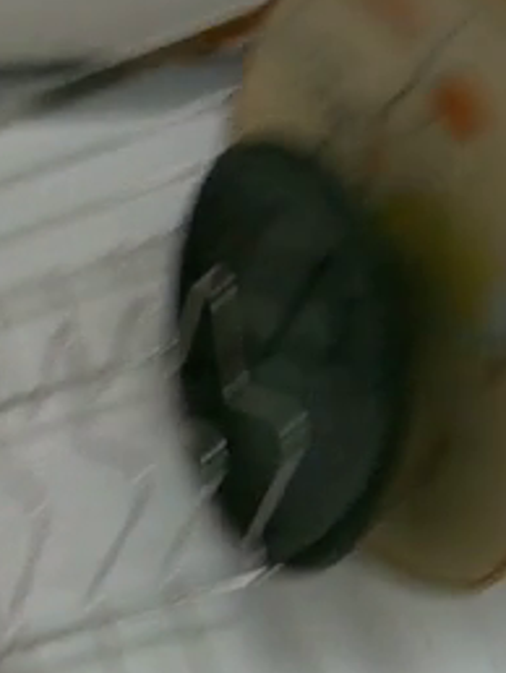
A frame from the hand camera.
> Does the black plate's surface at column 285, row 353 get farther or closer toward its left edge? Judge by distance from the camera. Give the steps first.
Normal (right, down, forward): x=-0.84, y=0.09, z=-0.54
Result: farther
